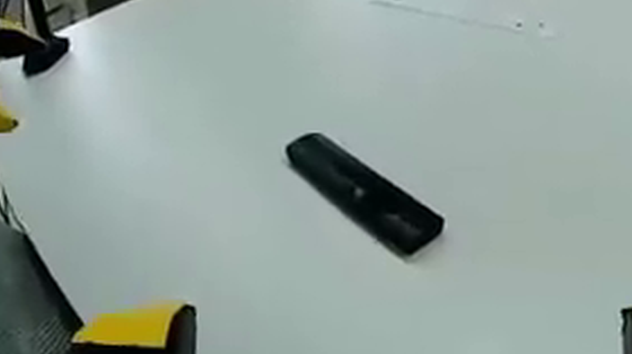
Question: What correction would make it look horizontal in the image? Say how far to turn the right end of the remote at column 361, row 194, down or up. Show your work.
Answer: Ends: right column 432, row 246; left column 291, row 139
Result: Turn it up by 37 degrees.

